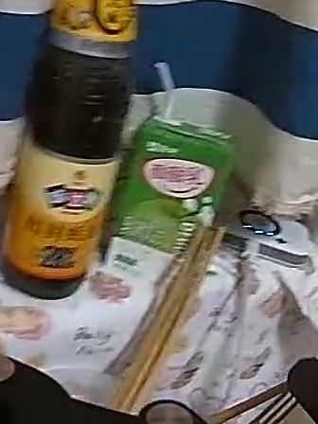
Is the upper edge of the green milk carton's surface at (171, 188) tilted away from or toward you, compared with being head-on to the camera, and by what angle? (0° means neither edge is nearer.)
21 deg toward me
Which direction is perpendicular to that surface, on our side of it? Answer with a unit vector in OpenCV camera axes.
x=-0.15, y=0.39, z=-0.91
